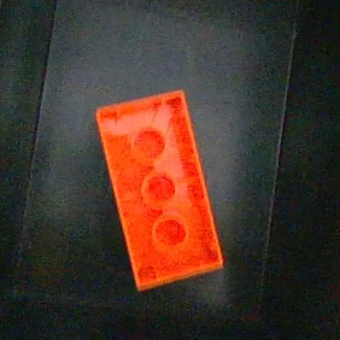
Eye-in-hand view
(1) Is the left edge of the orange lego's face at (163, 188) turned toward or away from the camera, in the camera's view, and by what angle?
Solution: Toward the camera by 5°
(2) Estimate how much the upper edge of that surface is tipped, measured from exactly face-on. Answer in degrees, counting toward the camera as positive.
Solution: 2
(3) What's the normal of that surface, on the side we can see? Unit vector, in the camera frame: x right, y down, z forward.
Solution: (0.10, 0.00, -1.00)
